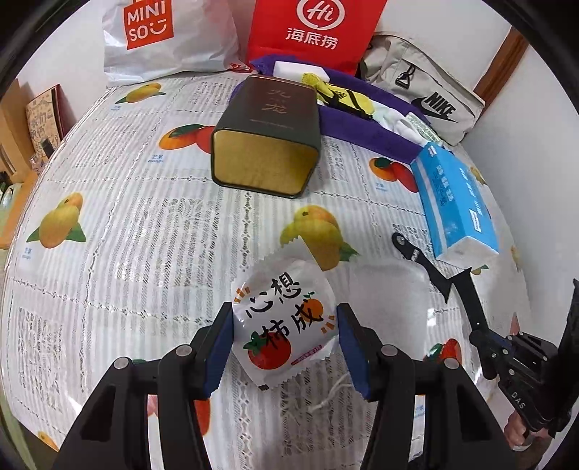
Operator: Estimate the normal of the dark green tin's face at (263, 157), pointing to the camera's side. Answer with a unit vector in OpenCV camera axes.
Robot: (-0.07, 0.86, -0.50)
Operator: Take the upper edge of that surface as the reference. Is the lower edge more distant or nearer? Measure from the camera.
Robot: More distant
